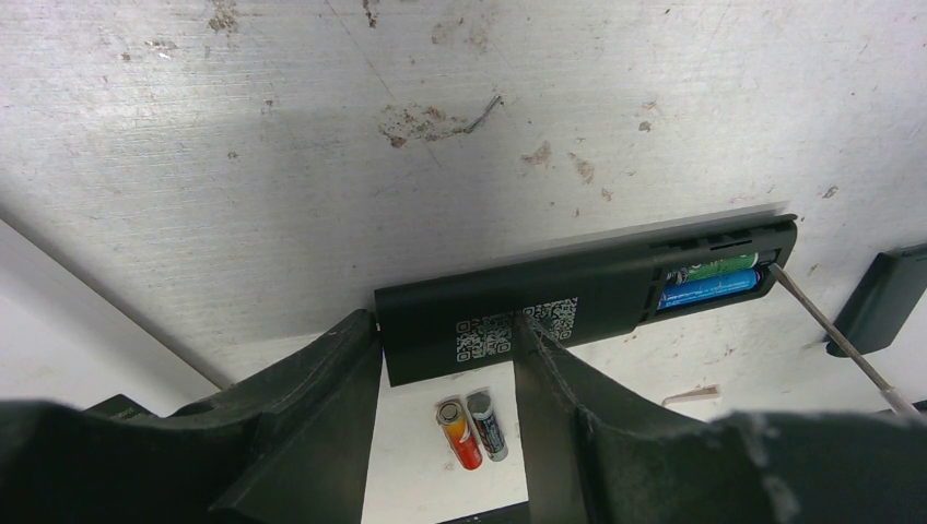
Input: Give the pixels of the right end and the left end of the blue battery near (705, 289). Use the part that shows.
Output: (760, 276) and (655, 300)
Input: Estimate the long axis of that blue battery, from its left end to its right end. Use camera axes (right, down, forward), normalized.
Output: [0.95, -0.17, 0.25]
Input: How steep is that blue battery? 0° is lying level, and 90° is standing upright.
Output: 2°
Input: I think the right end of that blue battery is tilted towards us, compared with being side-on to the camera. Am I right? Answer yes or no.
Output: no
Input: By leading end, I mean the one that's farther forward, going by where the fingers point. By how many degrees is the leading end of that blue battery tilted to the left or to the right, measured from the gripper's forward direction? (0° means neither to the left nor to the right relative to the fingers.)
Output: right by 73°
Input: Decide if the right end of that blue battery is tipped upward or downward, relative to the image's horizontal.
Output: up
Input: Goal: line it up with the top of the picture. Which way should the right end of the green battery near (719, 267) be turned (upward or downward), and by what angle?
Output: turn it down by 12°
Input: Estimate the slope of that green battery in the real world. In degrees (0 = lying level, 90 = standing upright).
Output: 2°
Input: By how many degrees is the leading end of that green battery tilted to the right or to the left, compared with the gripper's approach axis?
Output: right by 73°
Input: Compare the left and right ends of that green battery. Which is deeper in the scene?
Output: right
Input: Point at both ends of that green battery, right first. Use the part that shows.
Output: (775, 255) and (667, 278)
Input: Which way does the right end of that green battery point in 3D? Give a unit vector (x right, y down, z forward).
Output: [0.96, -0.18, 0.23]
